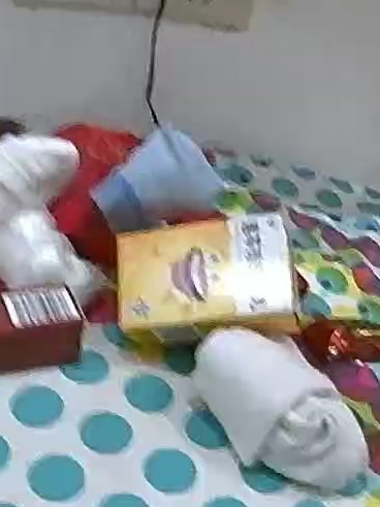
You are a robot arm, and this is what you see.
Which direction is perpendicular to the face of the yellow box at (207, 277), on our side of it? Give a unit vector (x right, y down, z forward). x=-0.26, y=-0.41, z=-0.87
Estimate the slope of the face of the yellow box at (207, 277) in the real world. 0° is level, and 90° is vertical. 41 degrees
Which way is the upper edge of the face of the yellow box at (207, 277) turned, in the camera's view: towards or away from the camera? Away
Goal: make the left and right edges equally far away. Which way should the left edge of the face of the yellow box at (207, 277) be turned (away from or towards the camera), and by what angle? Turn it 14 degrees towards the camera
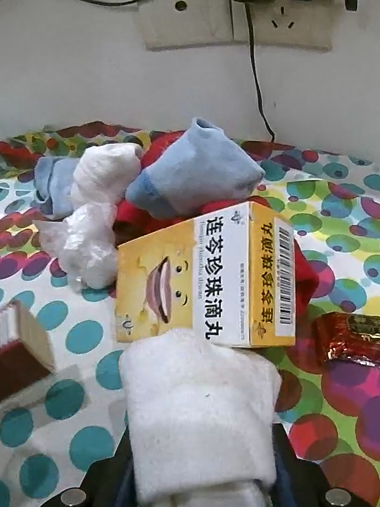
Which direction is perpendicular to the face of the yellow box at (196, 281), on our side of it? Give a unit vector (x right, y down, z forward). x=-0.72, y=-0.22, z=-0.66
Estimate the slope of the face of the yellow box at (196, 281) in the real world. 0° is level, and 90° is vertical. 45 degrees
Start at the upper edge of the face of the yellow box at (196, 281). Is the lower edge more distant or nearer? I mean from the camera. Nearer
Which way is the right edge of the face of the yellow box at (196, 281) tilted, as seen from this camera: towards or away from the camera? Towards
